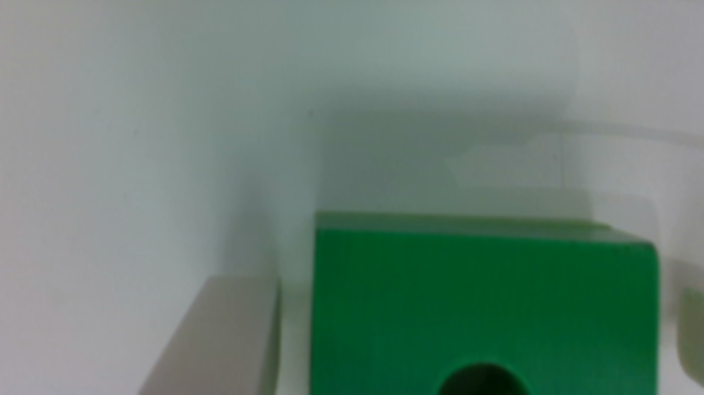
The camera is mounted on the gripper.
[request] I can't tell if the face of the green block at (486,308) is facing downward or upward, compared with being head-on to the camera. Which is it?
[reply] down
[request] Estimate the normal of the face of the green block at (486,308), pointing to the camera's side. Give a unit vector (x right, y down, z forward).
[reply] (0.05, 0.08, -1.00)
